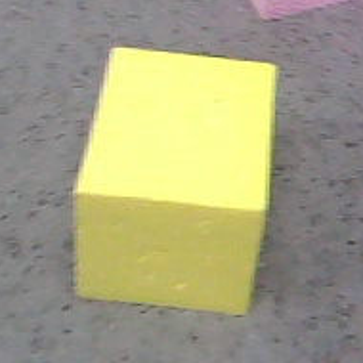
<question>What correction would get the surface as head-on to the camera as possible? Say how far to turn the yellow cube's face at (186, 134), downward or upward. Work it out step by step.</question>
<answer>Normal (right, down, forward): x=0.04, y=-0.58, z=-0.82
Result: Turn it 38 deg down</answer>
